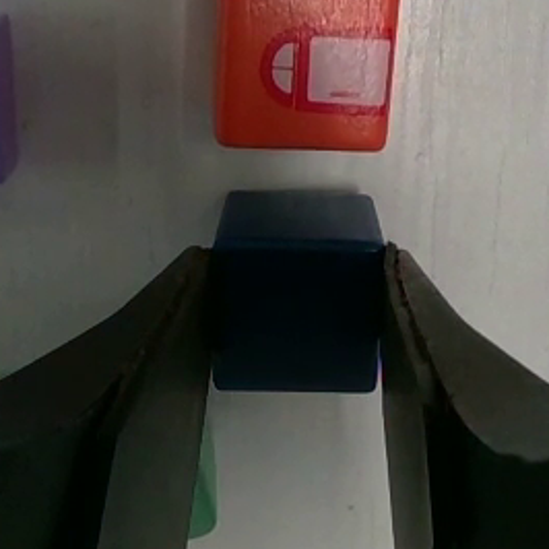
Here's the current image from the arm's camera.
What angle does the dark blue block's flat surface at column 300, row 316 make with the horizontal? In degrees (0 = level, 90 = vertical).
5°.
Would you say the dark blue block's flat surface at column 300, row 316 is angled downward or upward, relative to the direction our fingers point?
Upward.
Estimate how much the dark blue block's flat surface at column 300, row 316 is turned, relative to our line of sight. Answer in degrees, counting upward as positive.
-27
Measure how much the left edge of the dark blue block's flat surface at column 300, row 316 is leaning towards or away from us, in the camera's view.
Towards us by 2°.
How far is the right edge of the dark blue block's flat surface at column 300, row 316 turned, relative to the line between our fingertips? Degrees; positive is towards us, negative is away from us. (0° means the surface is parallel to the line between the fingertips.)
-4
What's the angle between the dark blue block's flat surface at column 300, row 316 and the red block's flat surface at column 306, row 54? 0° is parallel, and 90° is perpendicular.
5°.
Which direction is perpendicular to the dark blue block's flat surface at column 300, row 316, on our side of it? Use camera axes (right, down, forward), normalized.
[0.01, 0.41, -0.91]
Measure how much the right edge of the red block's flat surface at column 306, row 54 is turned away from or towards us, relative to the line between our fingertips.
Away from us by 9°.
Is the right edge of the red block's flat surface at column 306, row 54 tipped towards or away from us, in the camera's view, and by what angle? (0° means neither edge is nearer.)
Away from us by 7°.
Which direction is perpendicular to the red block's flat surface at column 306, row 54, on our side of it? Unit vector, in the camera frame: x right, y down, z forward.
[0.08, 0.37, -0.93]
